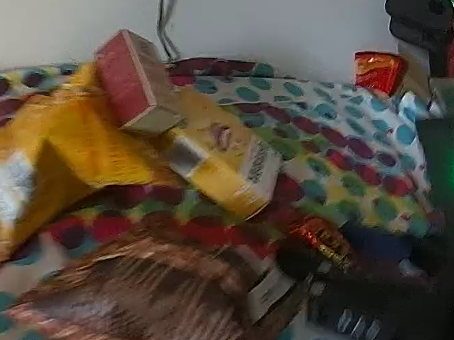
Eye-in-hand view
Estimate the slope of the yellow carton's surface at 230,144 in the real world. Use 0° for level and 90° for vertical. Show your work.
Normal (right, down, forward): x=0.56, y=-0.55, z=-0.62
Up: x=0.26, y=-0.73, z=-0.64
Result: 20 degrees

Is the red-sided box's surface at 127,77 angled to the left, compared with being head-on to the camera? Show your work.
Normal (right, down, forward): x=-0.46, y=-0.17, z=-0.87
Result: yes

